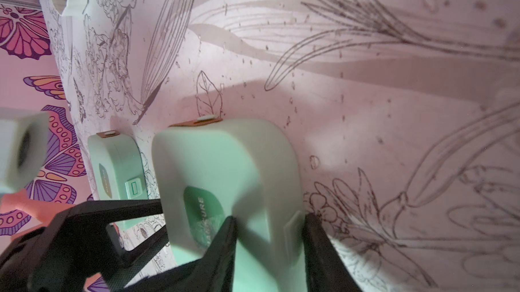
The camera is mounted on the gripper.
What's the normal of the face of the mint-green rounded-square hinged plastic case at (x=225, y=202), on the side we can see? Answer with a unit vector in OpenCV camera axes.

x=-0.64, y=0.28, z=-0.72

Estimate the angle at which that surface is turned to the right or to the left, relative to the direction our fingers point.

left by 37 degrees

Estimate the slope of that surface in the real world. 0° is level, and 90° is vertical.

0 degrees

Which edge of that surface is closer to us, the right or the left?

right

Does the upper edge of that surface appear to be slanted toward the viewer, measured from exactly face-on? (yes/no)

yes

